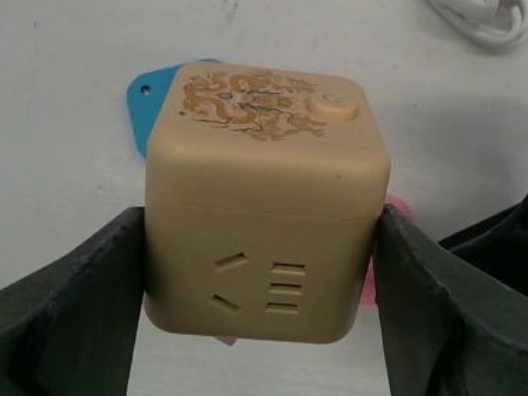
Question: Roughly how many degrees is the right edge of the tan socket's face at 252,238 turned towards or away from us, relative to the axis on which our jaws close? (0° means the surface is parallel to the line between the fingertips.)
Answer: 0°.

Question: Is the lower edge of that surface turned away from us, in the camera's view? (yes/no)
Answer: Yes.

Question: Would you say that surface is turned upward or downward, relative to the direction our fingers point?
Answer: Upward.

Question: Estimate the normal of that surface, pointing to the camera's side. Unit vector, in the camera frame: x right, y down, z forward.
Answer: x=-0.04, y=0.46, z=-0.88

